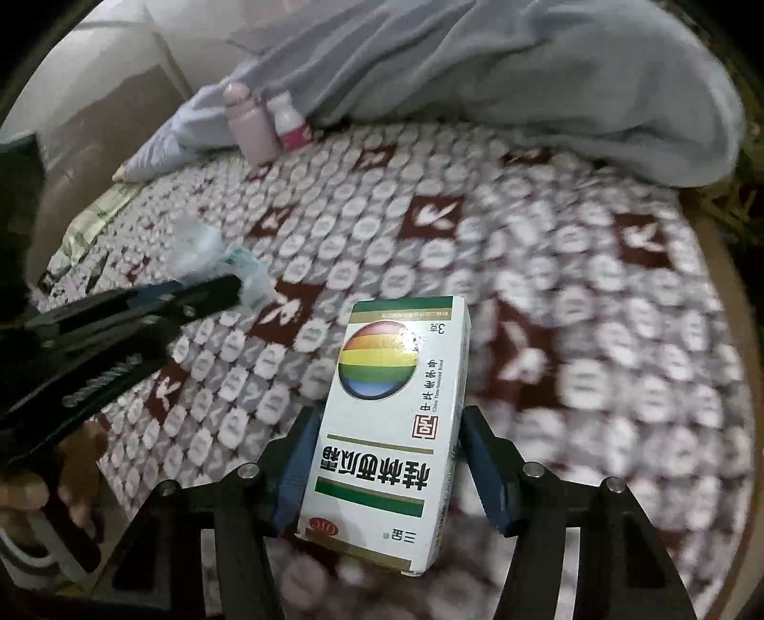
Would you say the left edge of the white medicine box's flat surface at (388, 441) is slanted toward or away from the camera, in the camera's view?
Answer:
away
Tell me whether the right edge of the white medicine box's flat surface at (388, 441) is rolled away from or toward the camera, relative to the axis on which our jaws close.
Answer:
toward
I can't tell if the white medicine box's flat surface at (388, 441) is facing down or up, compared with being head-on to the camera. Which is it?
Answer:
up
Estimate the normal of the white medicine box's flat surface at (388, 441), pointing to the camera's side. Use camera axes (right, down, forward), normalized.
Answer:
x=-0.34, y=-0.57, z=-0.75
